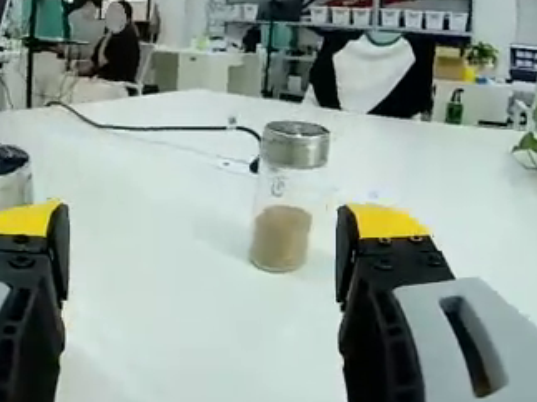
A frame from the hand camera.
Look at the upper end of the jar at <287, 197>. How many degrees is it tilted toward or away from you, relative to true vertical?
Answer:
2° away
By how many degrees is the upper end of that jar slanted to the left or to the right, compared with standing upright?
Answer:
0°
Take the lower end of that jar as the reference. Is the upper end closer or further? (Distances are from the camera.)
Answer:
closer
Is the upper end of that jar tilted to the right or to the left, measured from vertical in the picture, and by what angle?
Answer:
9° right
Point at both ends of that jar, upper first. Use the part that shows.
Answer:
<297, 122> and <273, 272>
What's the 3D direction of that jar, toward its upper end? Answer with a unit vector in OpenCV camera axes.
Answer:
(0.12, -0.90, -0.42)
